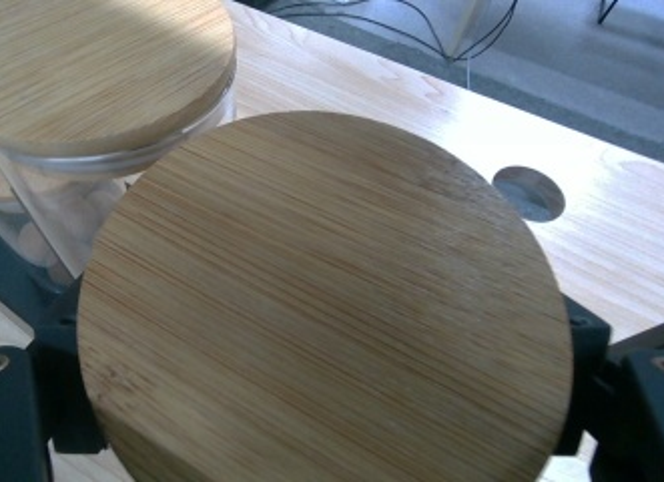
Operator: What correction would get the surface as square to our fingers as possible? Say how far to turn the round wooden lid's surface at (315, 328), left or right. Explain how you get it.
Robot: Normal (right, down, forward): (0.10, -0.40, -0.91)
Fingers: (-0.16, -0.31, 0.94)
Result: turn it right by 5 deg
